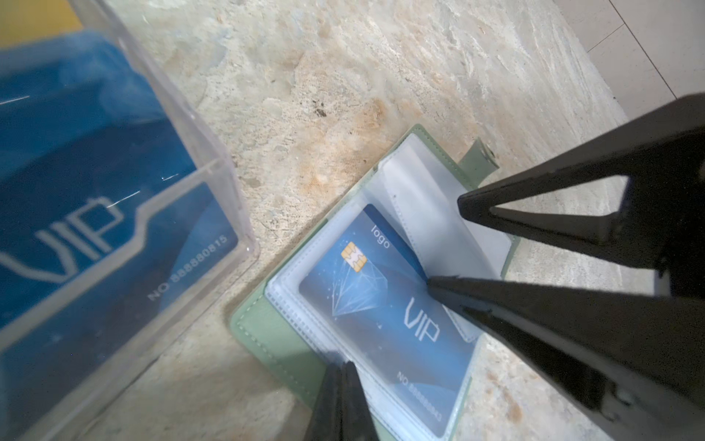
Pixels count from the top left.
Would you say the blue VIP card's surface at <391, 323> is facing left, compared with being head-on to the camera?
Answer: no
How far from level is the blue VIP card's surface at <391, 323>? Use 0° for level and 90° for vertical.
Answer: 1 deg
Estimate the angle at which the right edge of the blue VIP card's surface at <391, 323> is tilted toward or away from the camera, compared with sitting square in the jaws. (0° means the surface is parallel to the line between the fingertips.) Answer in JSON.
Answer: {"direction": "away", "degrees": 24}
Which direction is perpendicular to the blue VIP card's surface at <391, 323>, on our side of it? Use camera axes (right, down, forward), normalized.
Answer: x=0.45, y=-0.34, z=-0.83
